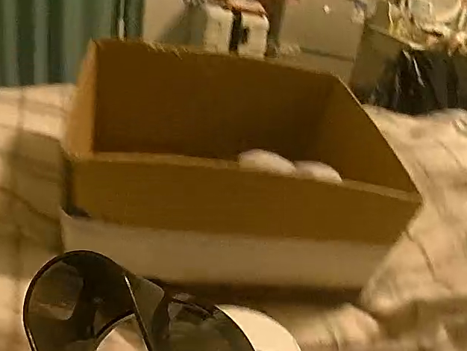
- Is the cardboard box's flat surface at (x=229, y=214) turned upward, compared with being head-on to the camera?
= No.
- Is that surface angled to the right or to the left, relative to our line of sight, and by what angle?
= To the right by 14°.
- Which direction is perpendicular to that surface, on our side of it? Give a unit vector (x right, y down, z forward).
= (0.20, 0.53, -0.82)
